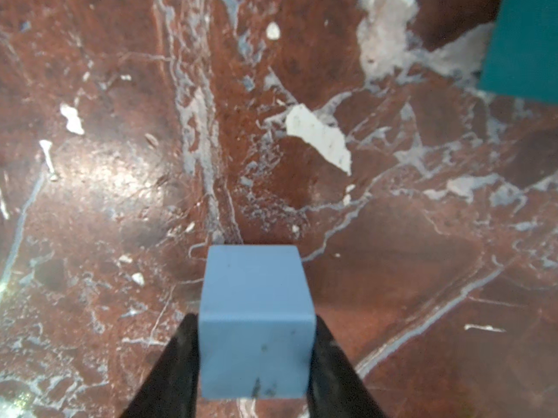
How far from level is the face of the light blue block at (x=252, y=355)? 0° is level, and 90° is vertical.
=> 4°
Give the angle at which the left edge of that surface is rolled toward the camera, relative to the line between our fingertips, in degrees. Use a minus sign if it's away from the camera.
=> 1
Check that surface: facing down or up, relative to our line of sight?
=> down
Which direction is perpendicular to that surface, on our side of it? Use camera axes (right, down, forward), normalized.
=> (0.12, 0.43, -0.90)
